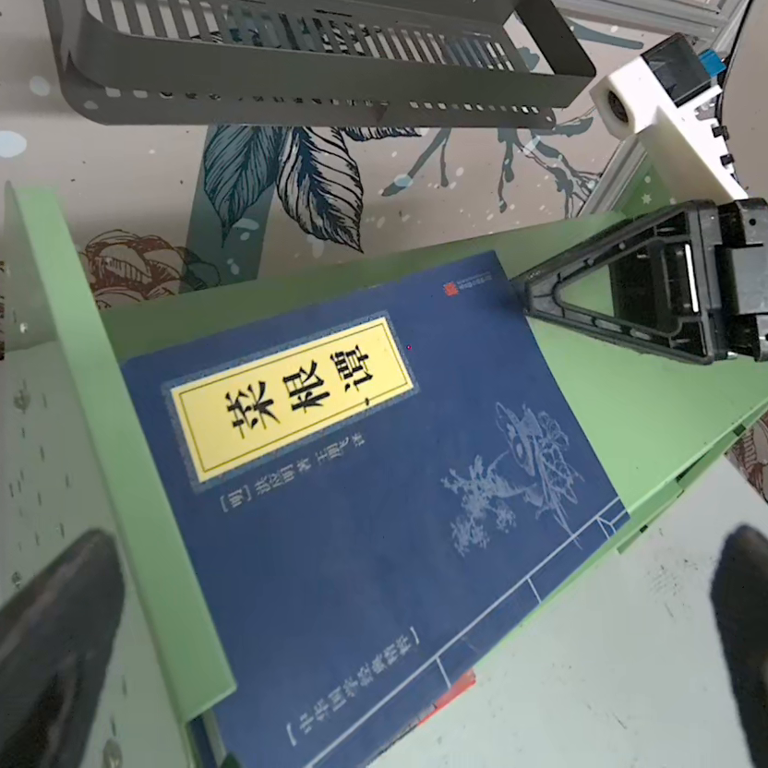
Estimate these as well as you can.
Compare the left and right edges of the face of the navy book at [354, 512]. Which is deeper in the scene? the right edge
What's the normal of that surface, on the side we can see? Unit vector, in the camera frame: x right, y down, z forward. (0.45, -0.33, -0.83)
